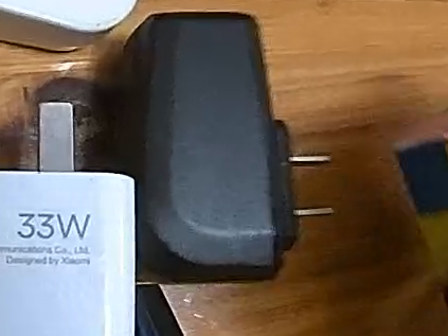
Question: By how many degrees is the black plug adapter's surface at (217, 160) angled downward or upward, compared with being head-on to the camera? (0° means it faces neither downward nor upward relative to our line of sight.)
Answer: 14 degrees upward

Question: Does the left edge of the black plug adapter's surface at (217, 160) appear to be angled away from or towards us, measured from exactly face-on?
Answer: towards us

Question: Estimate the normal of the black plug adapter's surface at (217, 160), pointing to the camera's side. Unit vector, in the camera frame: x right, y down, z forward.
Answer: (0.43, -0.22, -0.87)

